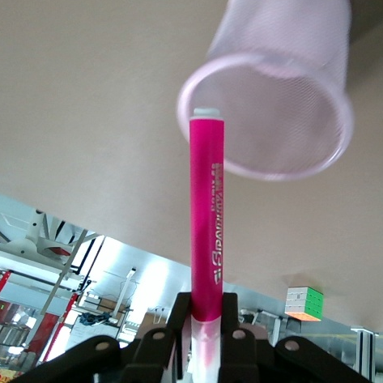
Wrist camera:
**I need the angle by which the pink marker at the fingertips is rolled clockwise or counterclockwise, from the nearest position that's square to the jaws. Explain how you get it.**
Ends: lower [206, 382]; upper [208, 108]
Axis, upper to lower (right, down, forward): x=0.00, y=0.98, z=0.18
Fingers: x=0.11, y=-0.09, z=0.99
Result: clockwise by 2°

